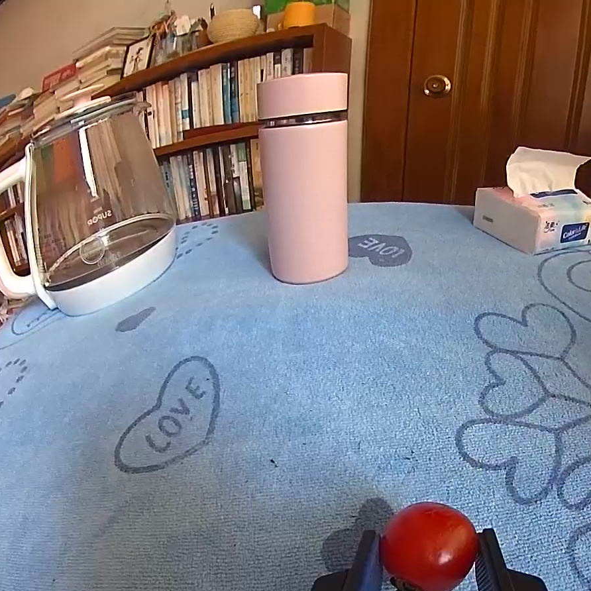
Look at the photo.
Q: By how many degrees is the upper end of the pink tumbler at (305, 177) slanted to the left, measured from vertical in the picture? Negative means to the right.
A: 2
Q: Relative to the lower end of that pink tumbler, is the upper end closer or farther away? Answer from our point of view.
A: Closer.
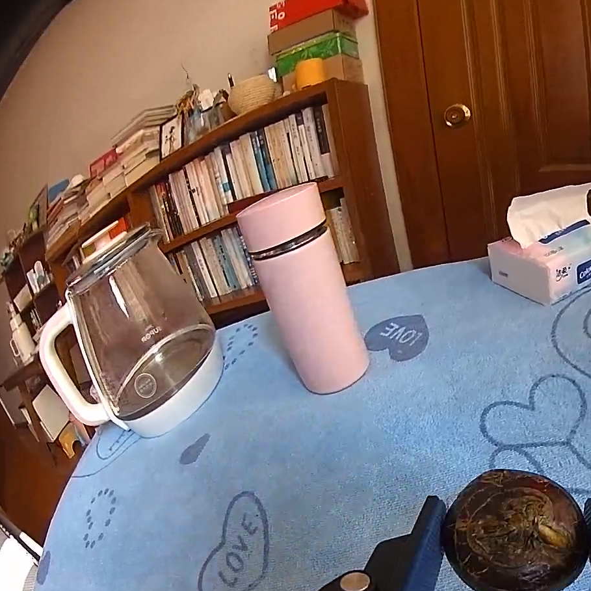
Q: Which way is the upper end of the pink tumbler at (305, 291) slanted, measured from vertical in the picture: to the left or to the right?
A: Left.
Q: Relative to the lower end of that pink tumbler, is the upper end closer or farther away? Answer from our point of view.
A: Closer.
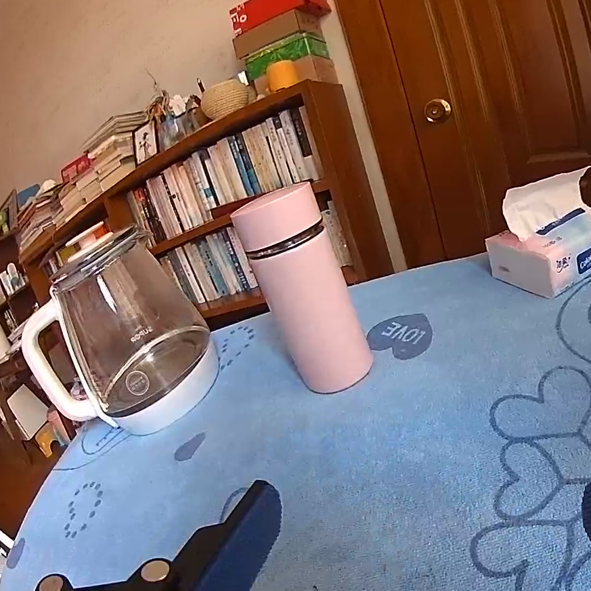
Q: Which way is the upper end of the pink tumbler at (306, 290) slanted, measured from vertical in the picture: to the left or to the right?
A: Left.
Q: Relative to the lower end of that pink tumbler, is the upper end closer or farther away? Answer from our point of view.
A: Closer.
